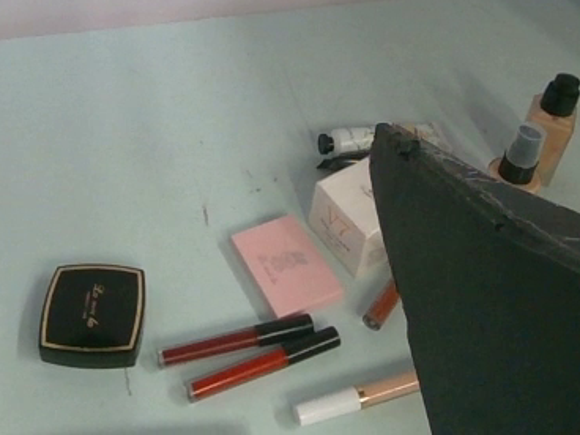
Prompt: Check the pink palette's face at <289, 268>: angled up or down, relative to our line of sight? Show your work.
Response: Normal (right, down, forward): (0.09, -0.61, -0.78)
Result: Up.

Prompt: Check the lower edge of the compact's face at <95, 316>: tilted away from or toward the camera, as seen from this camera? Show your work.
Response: Normal (right, down, forward): (0.11, -0.62, -0.77)
Result: Toward the camera.

